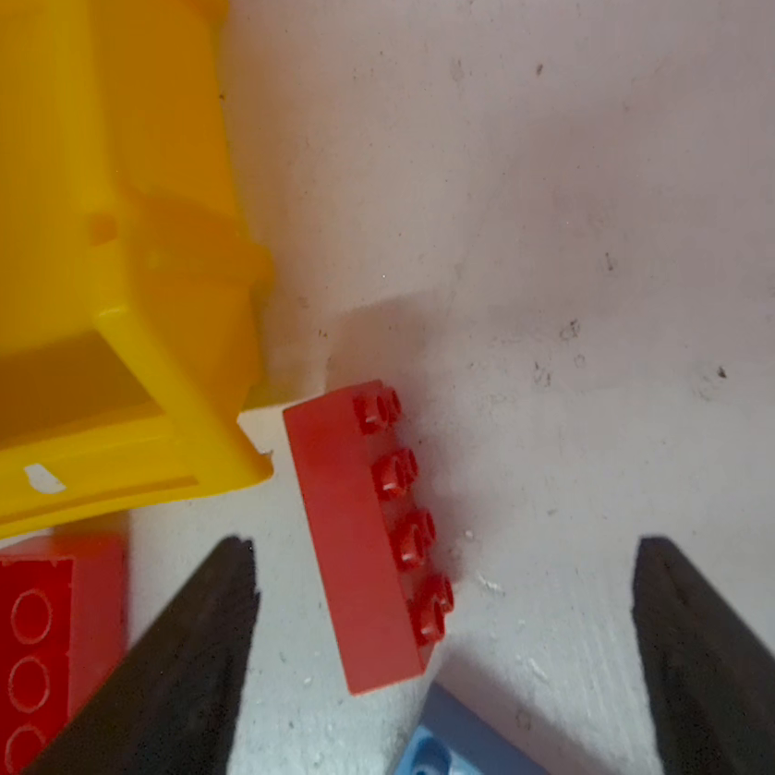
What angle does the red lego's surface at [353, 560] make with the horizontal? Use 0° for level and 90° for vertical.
0 deg
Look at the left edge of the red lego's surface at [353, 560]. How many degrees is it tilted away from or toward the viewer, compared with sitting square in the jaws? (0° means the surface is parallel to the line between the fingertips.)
away from the viewer by 11 deg
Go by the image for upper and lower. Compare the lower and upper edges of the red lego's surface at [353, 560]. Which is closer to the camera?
the upper edge
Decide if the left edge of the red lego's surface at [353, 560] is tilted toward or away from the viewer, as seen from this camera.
away from the viewer
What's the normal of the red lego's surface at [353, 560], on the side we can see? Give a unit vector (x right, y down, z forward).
(-0.26, 0.08, -0.96)
